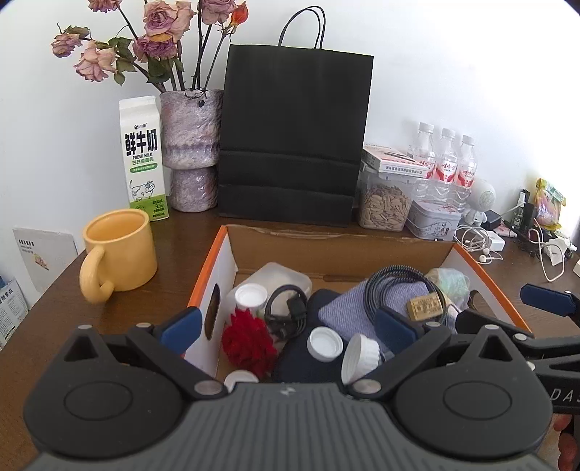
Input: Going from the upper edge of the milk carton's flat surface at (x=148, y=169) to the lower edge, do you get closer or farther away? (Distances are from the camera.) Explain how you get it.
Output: Normal (right, down, forward): [0.60, 0.41, -0.69]
Result: farther away
